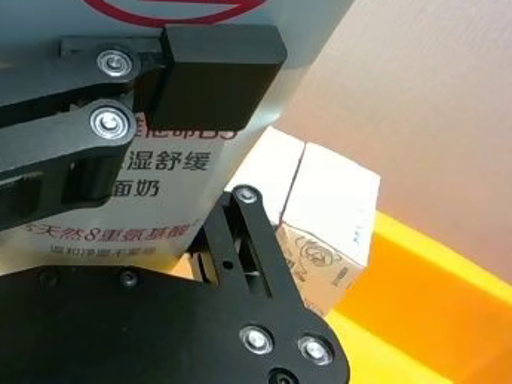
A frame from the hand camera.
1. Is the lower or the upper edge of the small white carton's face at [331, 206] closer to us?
the lower edge
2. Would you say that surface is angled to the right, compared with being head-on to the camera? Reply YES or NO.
YES
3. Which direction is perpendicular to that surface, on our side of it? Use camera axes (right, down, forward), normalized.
[0.35, -0.64, -0.69]
